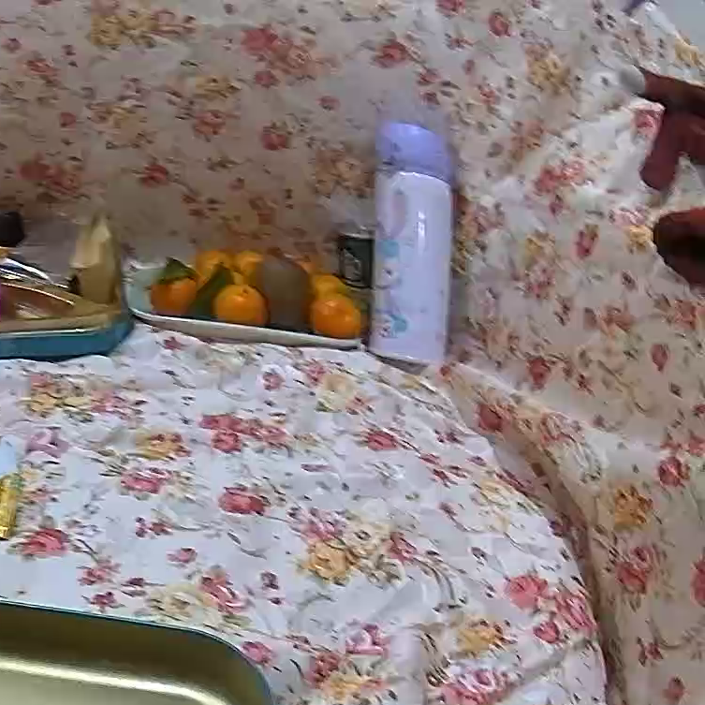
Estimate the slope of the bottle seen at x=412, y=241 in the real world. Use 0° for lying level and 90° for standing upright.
68°
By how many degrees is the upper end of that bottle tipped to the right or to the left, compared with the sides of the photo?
1° right
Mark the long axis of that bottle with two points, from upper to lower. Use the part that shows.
x=410, y=123 and x=405, y=361
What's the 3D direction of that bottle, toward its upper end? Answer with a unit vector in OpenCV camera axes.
x=0.13, y=-0.99, z=-0.05
